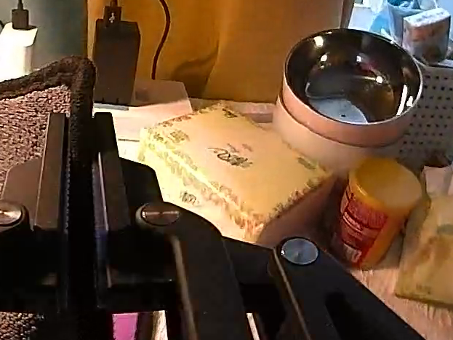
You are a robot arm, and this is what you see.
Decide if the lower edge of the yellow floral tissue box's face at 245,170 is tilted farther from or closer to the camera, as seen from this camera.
closer to the camera
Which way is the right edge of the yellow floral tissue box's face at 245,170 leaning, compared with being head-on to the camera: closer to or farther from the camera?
farther from the camera
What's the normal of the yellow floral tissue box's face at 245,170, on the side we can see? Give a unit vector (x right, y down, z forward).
(0.21, -0.75, -0.62)
